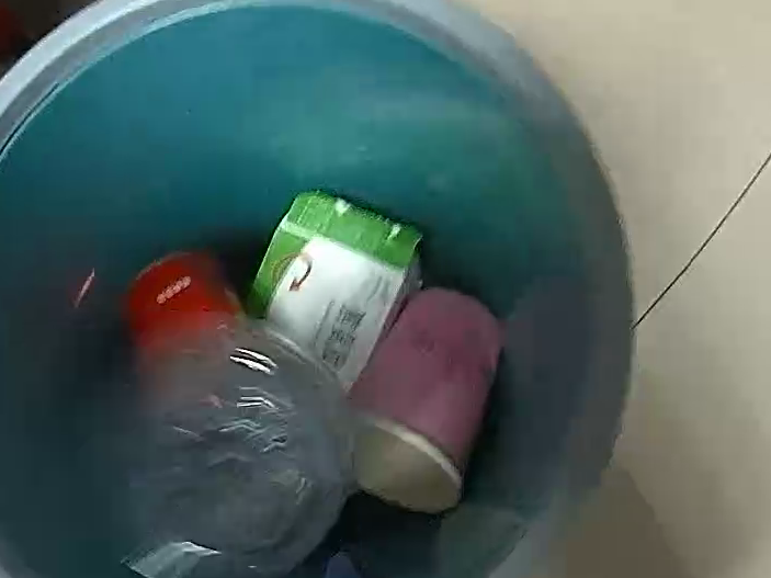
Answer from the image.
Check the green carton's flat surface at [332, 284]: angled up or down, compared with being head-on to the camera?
Up
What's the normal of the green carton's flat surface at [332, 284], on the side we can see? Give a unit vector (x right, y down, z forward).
(-0.04, -0.24, -0.97)
